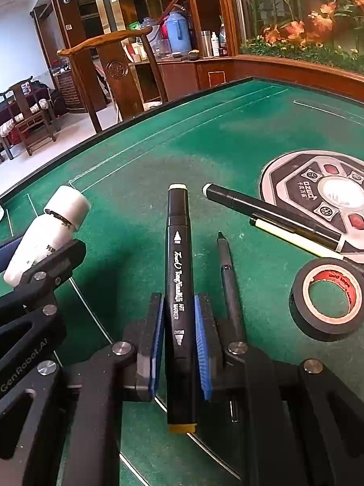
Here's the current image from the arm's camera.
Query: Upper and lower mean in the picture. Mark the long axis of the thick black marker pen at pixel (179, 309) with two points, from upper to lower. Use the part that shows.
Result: (176, 184) and (183, 432)
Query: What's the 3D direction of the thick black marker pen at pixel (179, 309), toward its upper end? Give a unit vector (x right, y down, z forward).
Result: (-0.03, -0.81, 0.58)
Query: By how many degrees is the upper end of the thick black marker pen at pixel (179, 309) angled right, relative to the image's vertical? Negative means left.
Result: -1
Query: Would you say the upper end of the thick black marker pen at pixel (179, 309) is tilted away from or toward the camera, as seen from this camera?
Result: away
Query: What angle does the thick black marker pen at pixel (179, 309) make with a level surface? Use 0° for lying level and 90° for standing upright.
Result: 6°
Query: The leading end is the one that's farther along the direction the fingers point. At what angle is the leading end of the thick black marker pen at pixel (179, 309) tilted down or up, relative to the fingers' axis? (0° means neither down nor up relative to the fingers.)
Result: up by 38°
